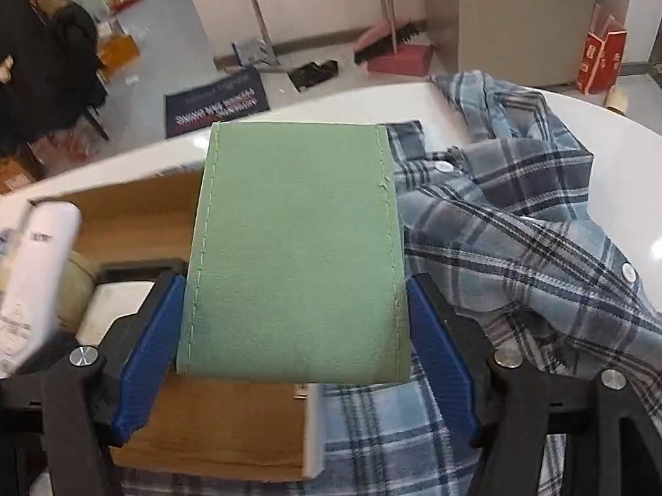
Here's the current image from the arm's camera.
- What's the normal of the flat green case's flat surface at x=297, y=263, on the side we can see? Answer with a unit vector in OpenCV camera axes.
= [0.07, -0.38, -0.92]
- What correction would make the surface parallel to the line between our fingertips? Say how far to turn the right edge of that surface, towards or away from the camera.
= Turn it 1 degree away from the camera
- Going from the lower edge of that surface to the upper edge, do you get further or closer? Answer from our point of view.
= Further
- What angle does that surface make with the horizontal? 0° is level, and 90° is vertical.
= 13 degrees
